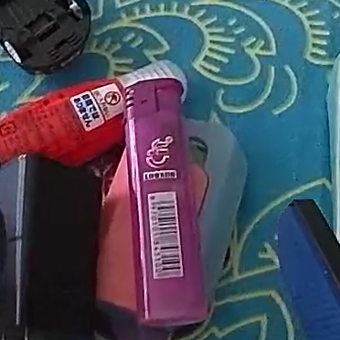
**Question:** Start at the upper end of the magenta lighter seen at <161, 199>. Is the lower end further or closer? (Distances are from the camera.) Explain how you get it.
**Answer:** Ends: lower <175, 327>; upper <147, 70>
Axis, upper to lower (right, down, forward): (0.11, 0.90, -0.43)
Result: closer

